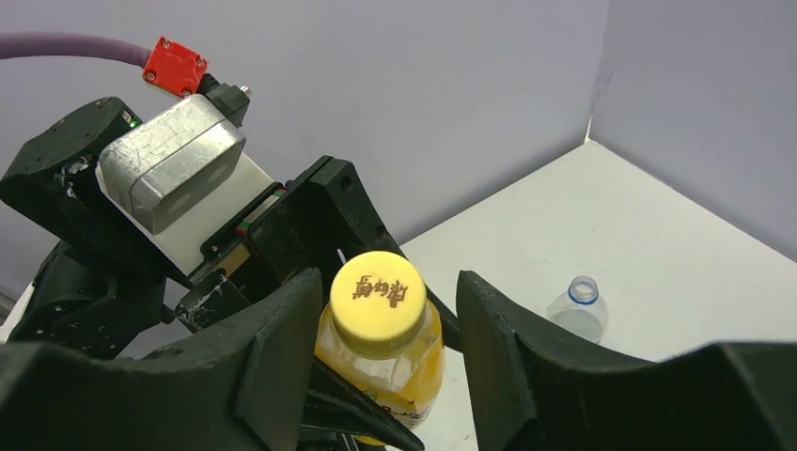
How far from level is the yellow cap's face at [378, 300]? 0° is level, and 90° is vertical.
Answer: 16°
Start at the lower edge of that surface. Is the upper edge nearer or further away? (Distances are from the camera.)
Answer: further away
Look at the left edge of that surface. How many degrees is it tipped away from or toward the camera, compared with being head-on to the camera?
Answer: away by 3°
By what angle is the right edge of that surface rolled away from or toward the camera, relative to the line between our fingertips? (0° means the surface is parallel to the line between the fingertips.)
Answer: toward by 1°
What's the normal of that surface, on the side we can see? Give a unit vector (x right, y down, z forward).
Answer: (-0.01, -0.49, -0.87)
